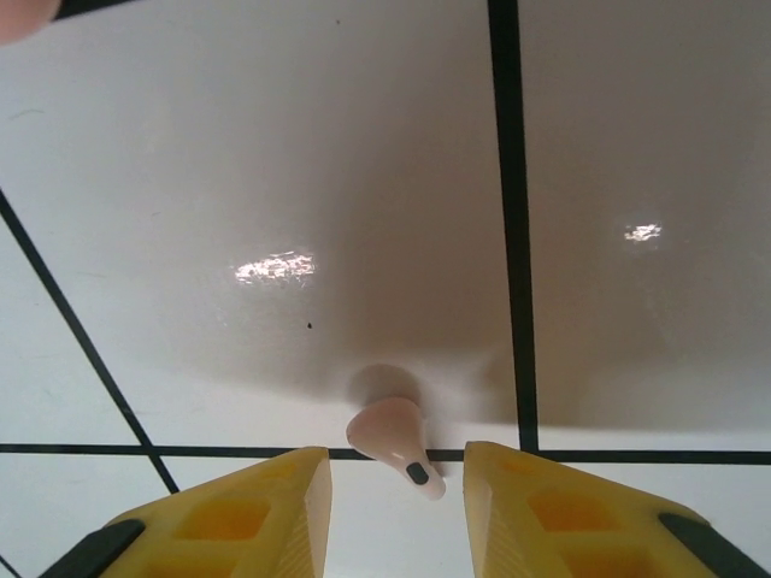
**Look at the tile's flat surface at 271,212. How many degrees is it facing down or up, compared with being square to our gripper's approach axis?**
5 deg down

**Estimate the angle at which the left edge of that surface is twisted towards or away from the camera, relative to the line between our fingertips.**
10 deg away from the camera

